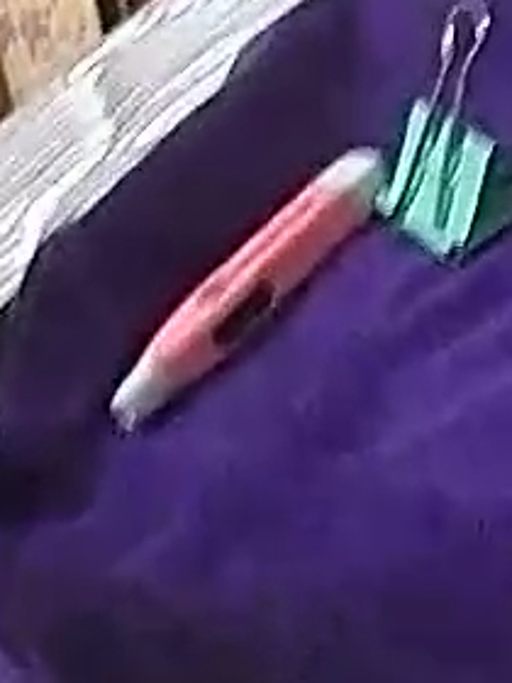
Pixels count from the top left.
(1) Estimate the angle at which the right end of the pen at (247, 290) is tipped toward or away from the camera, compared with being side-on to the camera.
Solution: 24 deg away from the camera
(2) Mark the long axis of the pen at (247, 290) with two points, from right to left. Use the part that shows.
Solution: (383, 162) and (116, 423)
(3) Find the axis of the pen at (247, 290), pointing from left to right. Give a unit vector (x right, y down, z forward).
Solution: x=0.66, y=-0.64, z=0.38
